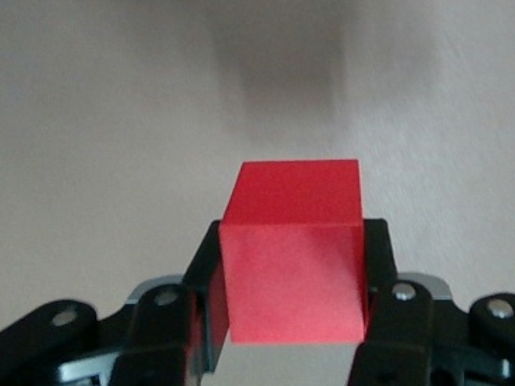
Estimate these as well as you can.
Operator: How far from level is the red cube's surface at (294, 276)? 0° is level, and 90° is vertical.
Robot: 1°
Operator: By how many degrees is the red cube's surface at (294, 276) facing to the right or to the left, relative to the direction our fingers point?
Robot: to the left by 1°
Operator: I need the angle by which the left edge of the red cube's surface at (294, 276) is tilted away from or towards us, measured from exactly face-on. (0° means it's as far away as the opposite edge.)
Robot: away from us by 4°
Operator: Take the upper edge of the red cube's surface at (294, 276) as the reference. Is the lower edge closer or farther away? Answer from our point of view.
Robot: farther away
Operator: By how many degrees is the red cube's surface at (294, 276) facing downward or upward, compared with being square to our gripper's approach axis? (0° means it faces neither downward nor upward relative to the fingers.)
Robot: downward by 3°
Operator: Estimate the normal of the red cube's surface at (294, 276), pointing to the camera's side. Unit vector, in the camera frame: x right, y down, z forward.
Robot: x=-0.13, y=0.41, z=-0.90
